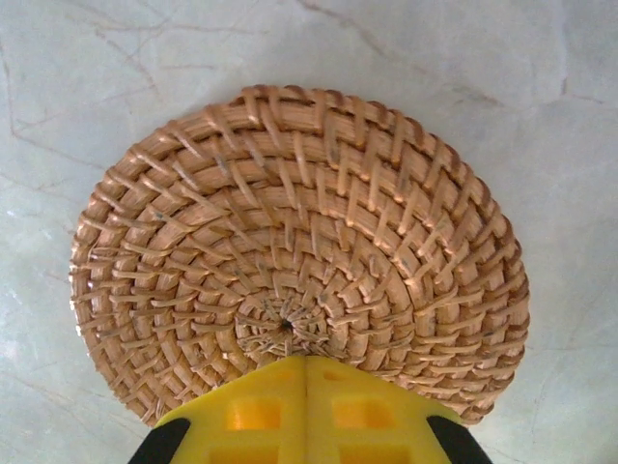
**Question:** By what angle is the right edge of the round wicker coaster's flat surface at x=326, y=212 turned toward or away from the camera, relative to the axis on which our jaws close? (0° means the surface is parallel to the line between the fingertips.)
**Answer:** toward by 5 deg

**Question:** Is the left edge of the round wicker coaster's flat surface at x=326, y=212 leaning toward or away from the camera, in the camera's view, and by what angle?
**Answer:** away by 2 deg

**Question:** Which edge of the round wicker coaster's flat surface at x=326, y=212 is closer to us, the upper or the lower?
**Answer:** upper

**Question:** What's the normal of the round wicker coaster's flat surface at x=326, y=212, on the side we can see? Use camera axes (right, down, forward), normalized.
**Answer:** (-0.08, 0.37, -0.93)

